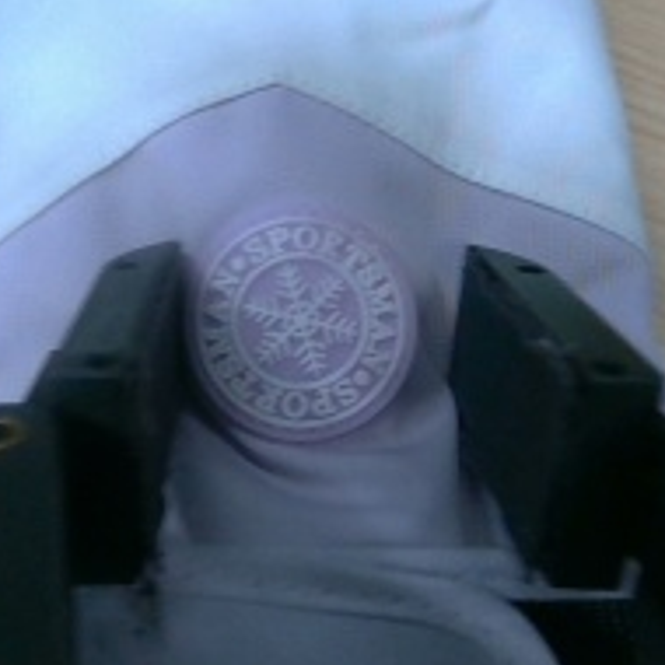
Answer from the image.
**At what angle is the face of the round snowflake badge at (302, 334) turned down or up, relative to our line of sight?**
4 degrees up.

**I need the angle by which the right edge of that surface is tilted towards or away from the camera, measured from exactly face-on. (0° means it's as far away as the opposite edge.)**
0 degrees.

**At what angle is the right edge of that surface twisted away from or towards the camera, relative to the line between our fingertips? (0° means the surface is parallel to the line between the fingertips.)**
5 degrees towards.

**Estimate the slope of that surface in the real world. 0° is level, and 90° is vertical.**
17 degrees.

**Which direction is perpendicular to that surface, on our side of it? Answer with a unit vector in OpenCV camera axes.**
(0.04, -0.08, -1.00)

